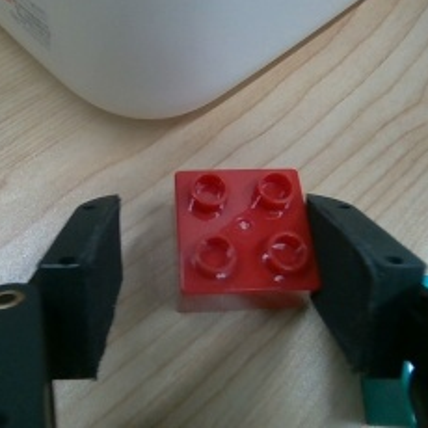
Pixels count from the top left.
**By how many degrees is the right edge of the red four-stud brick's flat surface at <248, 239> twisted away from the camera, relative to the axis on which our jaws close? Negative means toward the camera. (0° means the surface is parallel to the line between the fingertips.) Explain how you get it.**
Normal (right, down, forward): x=0.14, y=-0.42, z=-0.90
Line between the fingertips: x=1.00, y=0.00, z=0.10
Result: 3

